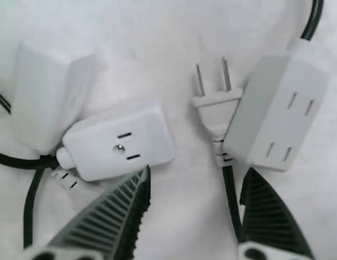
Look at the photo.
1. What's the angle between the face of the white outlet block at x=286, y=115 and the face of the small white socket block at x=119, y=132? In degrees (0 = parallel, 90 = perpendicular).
12°
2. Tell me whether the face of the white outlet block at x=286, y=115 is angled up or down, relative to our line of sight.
Down
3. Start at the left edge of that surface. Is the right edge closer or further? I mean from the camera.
Further
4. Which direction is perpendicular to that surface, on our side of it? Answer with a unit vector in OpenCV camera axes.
x=0.23, y=0.32, z=-0.92
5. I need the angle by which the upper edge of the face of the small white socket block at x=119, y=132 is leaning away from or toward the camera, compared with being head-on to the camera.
Toward by 22°
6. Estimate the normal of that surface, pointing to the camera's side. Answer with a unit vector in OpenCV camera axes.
x=0.02, y=0.36, z=-0.93
